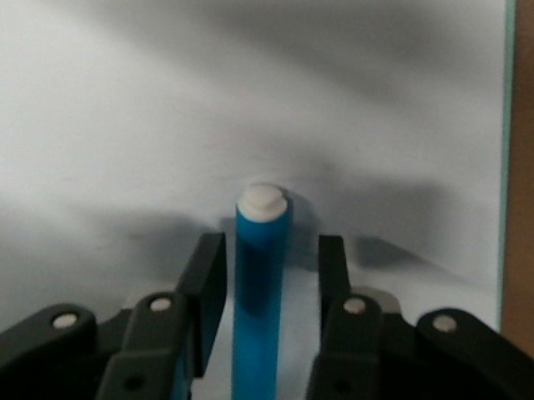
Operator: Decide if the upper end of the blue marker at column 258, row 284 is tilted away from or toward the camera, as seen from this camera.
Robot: Toward the camera.
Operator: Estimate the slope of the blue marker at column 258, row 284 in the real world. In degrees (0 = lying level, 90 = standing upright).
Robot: 0 degrees.
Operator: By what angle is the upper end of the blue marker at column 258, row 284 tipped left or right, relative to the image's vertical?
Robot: 1 degree right.
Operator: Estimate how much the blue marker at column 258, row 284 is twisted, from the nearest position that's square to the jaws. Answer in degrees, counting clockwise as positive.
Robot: 3
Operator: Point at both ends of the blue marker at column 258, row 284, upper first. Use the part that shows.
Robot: column 260, row 184 and column 256, row 399
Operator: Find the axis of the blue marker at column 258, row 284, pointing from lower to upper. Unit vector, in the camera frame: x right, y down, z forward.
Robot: (0.01, -0.88, -0.47)
